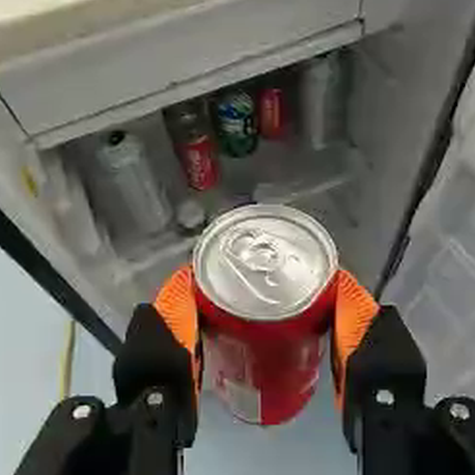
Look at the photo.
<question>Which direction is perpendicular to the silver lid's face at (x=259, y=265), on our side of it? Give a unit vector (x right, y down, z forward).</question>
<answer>x=-0.04, y=-0.53, z=-0.85</answer>
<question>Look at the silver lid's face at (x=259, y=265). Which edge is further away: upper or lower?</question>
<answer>upper</answer>
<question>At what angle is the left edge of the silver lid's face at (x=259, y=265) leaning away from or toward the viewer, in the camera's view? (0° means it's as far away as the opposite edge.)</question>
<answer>0°</answer>
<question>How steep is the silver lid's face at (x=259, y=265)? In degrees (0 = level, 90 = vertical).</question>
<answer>3°</answer>
